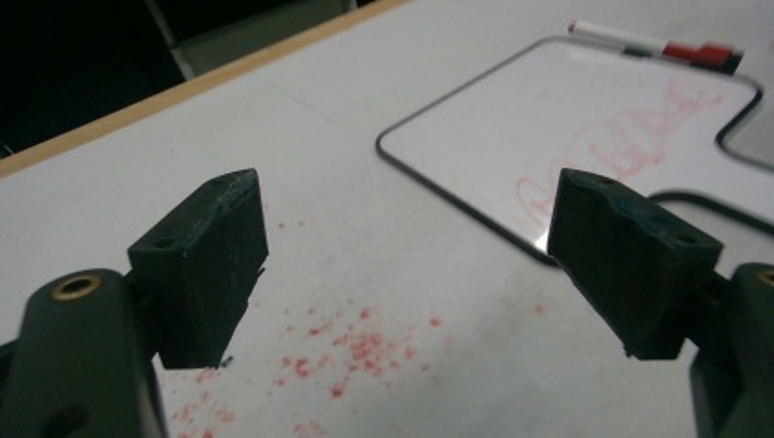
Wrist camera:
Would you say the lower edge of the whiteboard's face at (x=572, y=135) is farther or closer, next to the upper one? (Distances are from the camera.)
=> Closer
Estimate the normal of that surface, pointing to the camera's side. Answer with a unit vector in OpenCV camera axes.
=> x=-0.16, y=-0.70, z=-0.70
